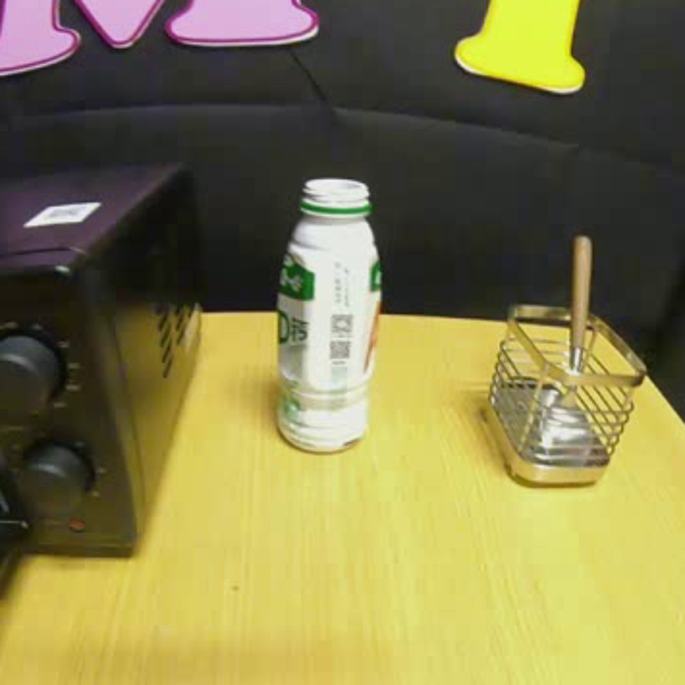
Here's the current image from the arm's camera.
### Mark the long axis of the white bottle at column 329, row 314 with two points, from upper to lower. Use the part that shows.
column 335, row 178 and column 324, row 452

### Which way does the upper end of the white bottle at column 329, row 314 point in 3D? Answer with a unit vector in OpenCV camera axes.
x=0.04, y=-0.93, z=-0.37

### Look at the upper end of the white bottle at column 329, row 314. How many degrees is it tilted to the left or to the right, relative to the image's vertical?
2° right

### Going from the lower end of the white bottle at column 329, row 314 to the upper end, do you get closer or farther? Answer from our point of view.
closer

